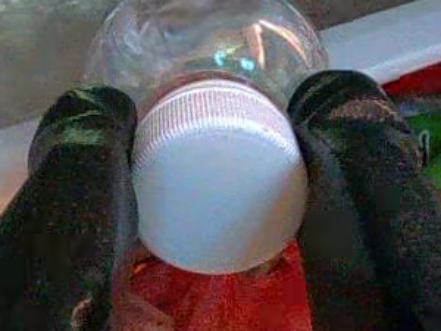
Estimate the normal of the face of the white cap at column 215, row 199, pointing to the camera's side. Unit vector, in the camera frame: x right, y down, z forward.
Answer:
(-0.01, 0.44, -0.90)
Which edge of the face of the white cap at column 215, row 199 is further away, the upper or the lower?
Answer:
Lower.
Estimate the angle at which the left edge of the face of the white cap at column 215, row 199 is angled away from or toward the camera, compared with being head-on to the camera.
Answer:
Away by 1 deg.
